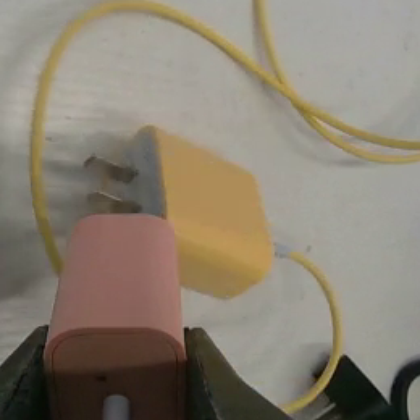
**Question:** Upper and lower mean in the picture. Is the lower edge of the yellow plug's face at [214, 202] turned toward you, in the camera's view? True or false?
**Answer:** true

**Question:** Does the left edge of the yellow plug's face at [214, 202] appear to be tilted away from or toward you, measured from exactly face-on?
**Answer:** toward

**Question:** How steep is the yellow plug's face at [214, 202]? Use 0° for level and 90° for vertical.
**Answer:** 34°

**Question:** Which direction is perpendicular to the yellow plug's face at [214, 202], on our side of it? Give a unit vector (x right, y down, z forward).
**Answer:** x=0.64, y=-0.48, z=-0.60

